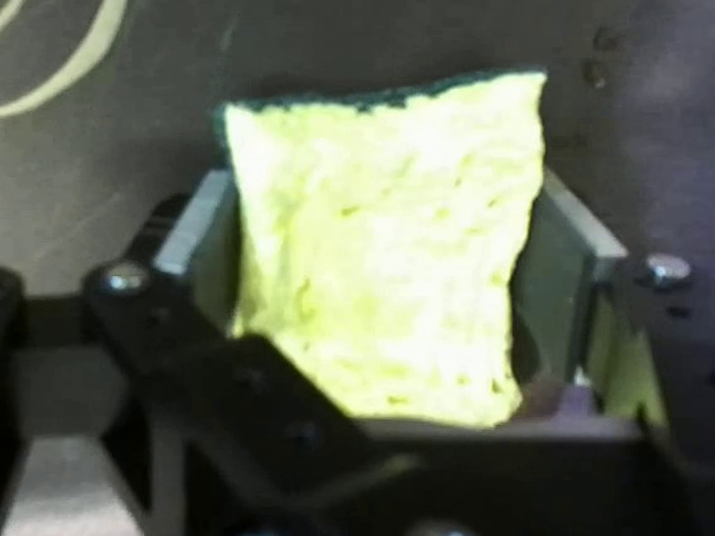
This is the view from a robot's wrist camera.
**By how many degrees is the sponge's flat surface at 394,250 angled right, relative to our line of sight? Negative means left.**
13

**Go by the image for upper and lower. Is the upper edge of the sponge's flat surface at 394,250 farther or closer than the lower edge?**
closer

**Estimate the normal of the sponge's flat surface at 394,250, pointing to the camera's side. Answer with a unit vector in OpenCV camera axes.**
(0.17, 0.28, -0.94)

